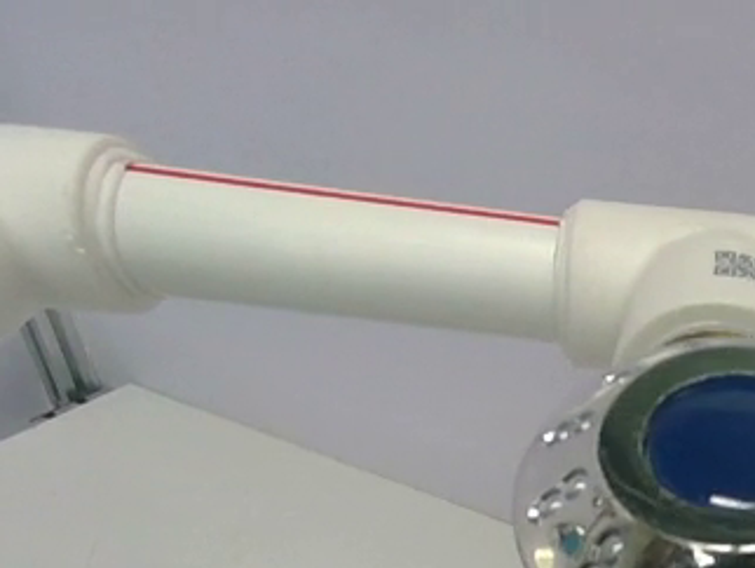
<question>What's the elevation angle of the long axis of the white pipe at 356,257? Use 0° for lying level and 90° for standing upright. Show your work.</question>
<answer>Ends: left 115,226; right 558,282
Axis, right to left (right, down, forward): x=-0.95, y=-0.07, z=0.29
Up: x=-0.07, y=-0.91, z=-0.40
Result: 1 degree.</answer>
